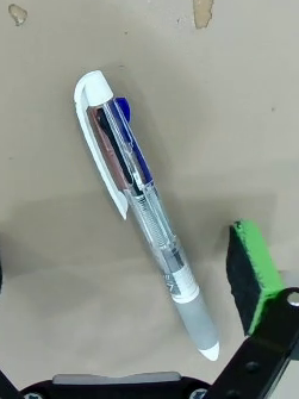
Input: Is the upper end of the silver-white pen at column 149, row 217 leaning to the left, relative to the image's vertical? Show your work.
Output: Ends: upper column 81, row 76; lower column 217, row 359
Result: Yes
